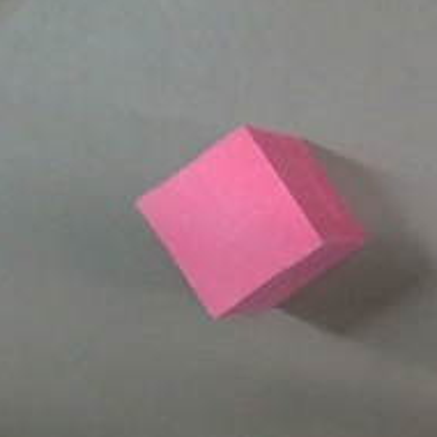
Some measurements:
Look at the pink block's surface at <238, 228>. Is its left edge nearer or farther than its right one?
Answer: Farther.
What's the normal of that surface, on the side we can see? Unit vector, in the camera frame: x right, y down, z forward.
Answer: [-0.47, 0.01, -0.88]
